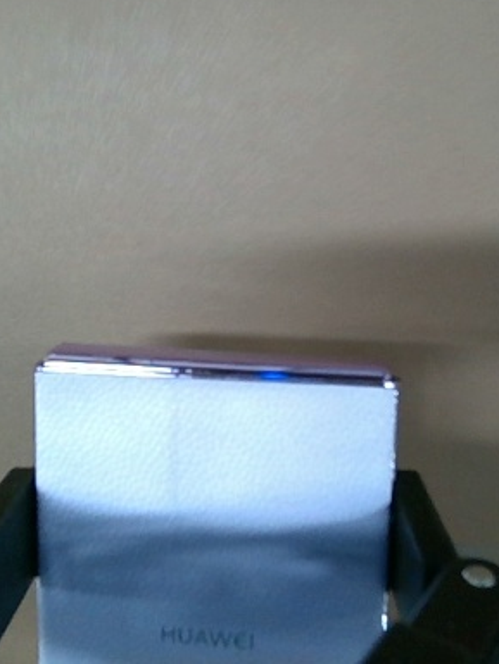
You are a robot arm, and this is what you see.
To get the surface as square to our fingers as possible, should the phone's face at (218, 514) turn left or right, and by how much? Turn it 4° right.
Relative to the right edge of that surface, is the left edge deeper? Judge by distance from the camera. Yes.
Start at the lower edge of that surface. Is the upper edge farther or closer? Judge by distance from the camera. Closer.
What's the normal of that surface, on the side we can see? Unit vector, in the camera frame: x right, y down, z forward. x=-0.09, y=0.20, z=-0.98
